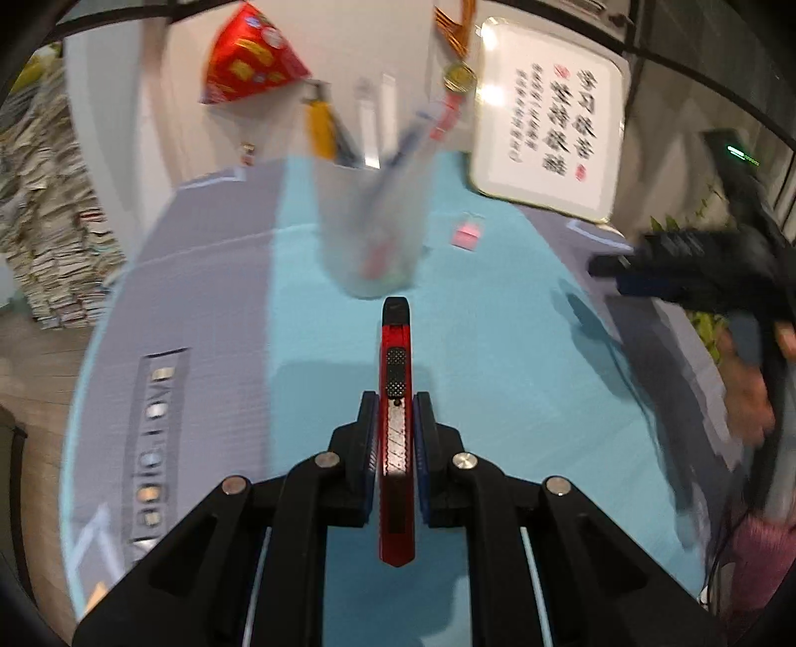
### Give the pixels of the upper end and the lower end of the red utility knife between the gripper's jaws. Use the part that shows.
(395, 297) and (398, 566)

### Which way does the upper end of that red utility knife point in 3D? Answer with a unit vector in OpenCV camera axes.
x=-0.01, y=-0.77, z=0.63

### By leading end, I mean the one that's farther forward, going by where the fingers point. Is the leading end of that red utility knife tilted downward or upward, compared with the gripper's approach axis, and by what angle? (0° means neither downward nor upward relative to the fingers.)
36 degrees upward

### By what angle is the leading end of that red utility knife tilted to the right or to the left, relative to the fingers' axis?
1 degree to the left

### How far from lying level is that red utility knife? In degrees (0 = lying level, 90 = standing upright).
1 degree

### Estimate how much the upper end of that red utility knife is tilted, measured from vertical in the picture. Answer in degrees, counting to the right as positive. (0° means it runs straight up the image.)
-1

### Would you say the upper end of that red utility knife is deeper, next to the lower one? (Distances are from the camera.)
yes

